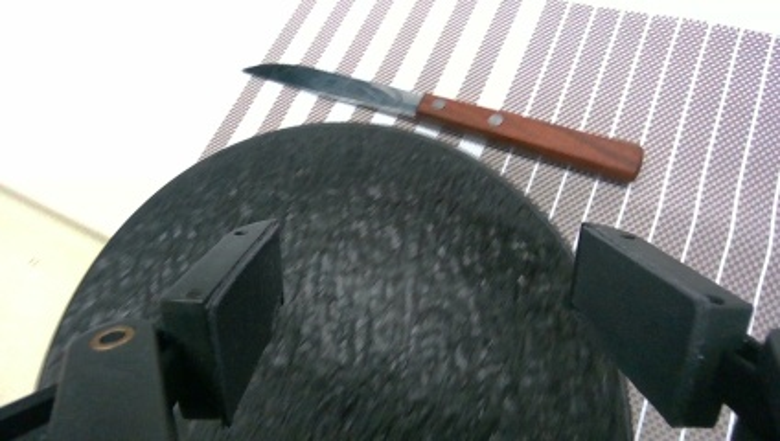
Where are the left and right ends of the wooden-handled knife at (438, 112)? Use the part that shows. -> (245, 60) and (640, 168)
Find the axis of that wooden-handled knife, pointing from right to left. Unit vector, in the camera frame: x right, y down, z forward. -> [-0.87, -0.35, 0.36]
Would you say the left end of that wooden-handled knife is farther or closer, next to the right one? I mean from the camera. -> farther
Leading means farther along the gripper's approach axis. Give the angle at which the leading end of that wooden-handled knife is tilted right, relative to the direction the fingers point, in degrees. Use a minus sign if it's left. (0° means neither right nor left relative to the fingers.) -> -63
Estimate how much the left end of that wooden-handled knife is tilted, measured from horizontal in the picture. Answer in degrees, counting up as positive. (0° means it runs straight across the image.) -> 15
